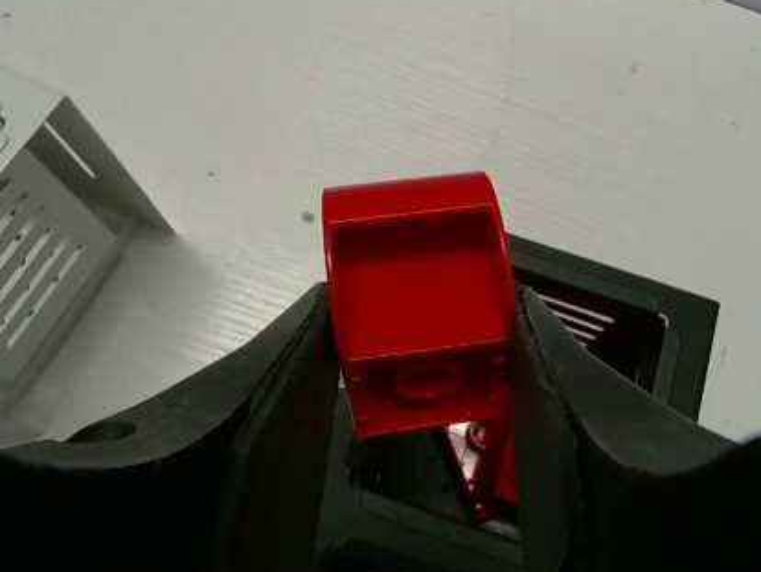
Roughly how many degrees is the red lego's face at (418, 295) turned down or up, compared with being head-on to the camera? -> 10 deg up
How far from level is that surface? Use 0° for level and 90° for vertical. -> 5 deg
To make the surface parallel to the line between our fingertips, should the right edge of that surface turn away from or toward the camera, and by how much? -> turn it 5 deg toward the camera
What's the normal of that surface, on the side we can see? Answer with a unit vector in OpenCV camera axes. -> [-0.01, -0.19, -0.98]
